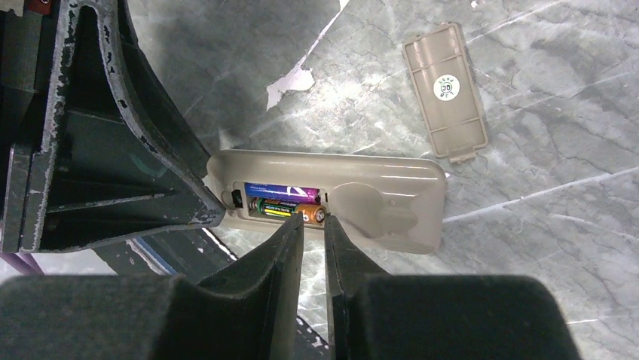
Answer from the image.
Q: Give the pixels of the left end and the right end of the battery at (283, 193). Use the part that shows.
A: (244, 189) and (321, 197)
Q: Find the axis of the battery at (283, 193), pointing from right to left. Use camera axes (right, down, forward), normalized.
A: (-0.93, -0.07, 0.35)
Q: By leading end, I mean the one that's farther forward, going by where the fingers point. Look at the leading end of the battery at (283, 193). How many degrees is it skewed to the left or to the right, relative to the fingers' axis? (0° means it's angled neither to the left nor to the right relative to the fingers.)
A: 74 deg to the left
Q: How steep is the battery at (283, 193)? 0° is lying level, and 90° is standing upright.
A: 0 deg
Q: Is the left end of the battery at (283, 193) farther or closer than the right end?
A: farther
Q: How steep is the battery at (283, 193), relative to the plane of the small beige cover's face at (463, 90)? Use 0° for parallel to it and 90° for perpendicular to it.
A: 1 deg
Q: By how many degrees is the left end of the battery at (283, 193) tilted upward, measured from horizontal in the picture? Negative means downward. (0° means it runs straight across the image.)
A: 5
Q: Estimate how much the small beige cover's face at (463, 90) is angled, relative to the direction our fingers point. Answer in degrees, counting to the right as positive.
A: -20
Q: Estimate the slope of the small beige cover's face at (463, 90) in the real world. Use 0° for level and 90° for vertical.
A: 2 deg
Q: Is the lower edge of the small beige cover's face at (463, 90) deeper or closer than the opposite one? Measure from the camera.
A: deeper
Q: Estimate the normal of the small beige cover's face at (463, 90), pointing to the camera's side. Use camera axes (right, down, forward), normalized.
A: (-0.34, 0.40, -0.85)
